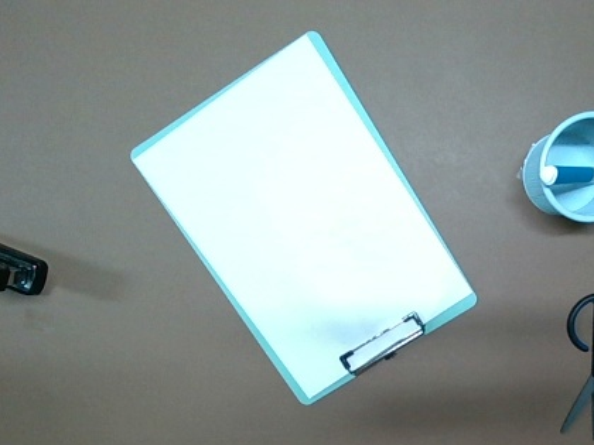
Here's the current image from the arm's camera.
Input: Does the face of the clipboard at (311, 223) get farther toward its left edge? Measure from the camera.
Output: yes
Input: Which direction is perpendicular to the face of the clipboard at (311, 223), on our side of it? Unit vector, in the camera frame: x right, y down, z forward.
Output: [-0.23, 0.00, -0.97]
